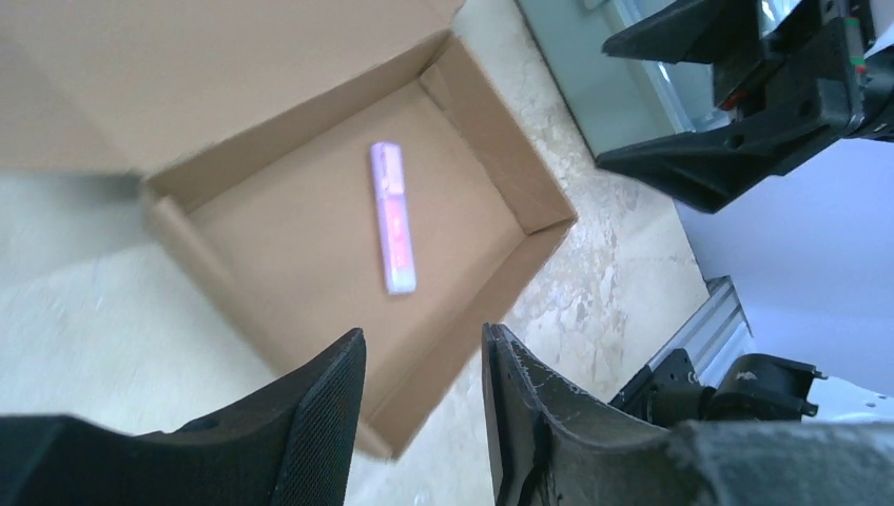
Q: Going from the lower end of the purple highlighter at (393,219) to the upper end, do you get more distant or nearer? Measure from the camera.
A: More distant
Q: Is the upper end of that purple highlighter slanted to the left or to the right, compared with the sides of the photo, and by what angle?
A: 7 deg left
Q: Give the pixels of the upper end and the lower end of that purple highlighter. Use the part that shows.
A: (384,142) and (402,294)
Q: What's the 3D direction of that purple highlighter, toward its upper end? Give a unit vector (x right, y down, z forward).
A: x=-0.14, y=-0.98, z=0.15
